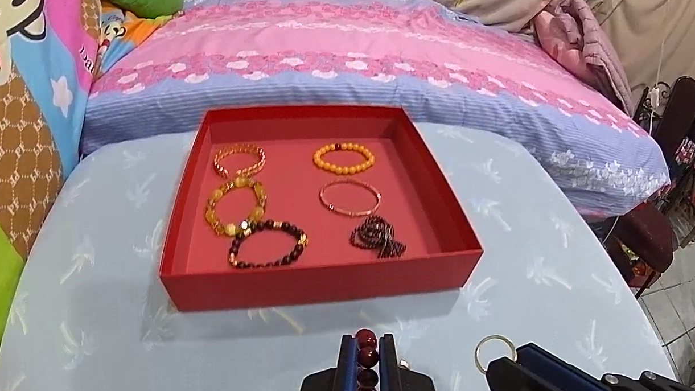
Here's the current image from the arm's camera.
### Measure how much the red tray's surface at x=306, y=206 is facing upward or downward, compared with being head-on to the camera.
up by 47°

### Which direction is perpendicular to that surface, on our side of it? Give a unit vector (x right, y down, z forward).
(0.10, -0.75, -0.65)

